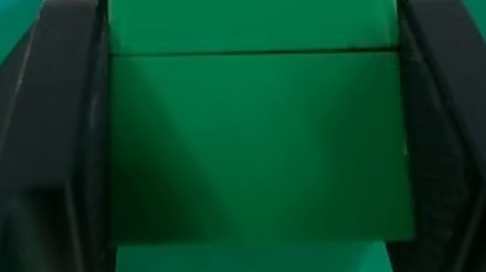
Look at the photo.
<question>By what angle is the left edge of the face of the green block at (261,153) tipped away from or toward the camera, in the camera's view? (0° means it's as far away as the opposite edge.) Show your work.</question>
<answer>Normal (right, down, forward): (0.04, 0.07, -1.00)
Result: toward by 4°</answer>
